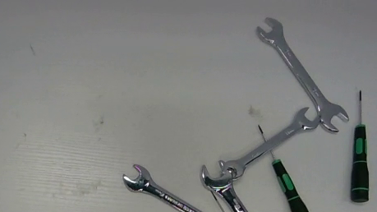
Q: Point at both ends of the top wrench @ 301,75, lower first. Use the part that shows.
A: 340,130 and 262,21
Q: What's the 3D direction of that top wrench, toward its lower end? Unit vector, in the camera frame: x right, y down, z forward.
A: (0.54, 0.80, -0.25)
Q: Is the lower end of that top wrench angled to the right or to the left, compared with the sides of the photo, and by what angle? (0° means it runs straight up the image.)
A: 36° right
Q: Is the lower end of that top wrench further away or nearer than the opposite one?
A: nearer
